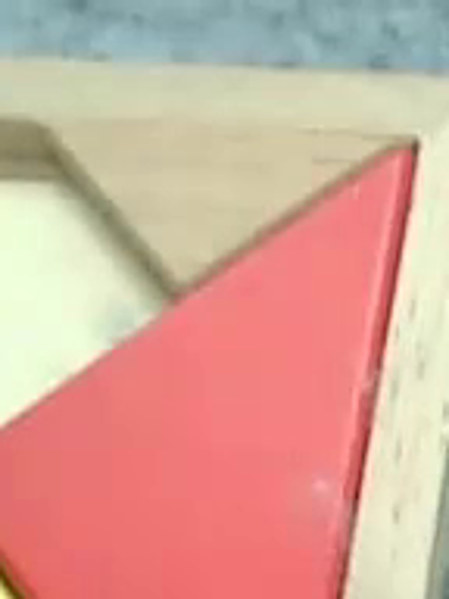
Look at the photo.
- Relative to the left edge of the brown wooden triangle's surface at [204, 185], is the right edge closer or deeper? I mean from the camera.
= closer
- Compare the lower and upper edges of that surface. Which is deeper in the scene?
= upper
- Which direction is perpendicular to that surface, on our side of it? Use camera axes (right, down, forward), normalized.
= (-0.30, -0.57, -0.77)
